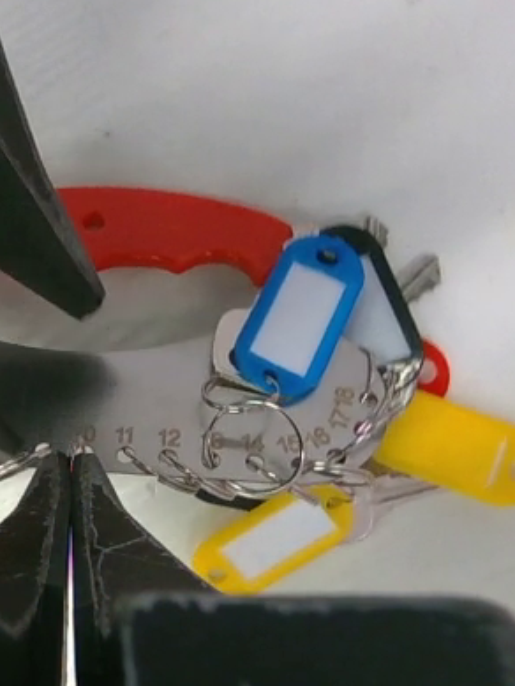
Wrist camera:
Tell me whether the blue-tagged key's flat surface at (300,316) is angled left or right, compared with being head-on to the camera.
Right
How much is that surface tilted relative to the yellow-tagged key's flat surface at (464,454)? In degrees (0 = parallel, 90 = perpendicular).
19°
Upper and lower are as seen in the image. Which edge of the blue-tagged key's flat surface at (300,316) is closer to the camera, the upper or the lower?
The lower edge
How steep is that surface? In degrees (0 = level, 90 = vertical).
21°
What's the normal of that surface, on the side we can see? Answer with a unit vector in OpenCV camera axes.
(0.14, -0.40, -0.90)
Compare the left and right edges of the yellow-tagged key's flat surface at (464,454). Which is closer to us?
The left edge
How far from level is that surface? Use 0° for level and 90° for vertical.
7°
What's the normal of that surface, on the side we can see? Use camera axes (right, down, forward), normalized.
(0.16, -0.09, -0.98)
